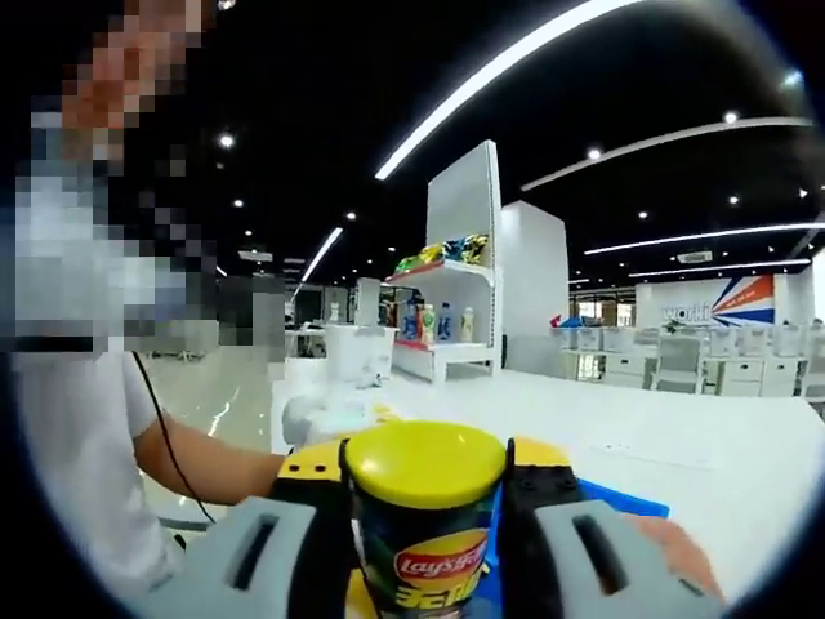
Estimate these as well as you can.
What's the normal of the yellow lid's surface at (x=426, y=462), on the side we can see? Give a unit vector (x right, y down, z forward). x=0.05, y=-0.99, z=-0.14
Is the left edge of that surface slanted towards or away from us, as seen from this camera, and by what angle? towards by 5°
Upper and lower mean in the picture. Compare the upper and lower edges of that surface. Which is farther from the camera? upper
